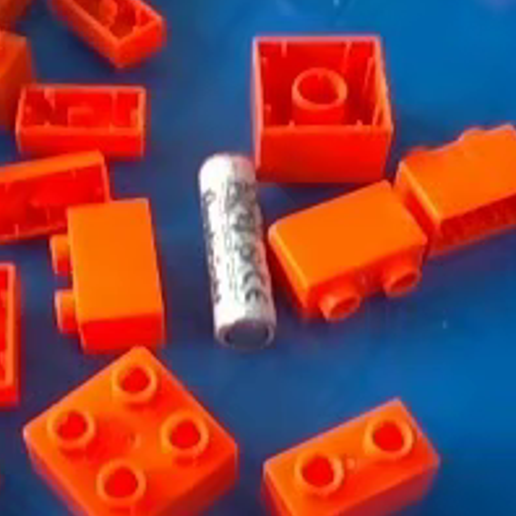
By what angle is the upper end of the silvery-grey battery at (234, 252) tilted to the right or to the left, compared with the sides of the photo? Left by 7°.
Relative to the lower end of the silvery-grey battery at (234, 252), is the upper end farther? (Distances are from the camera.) Yes.
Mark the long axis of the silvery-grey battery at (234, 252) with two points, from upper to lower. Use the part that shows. (222, 154) and (245, 349)
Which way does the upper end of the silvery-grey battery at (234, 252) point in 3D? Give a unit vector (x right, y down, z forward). (-0.11, -0.81, 0.57)
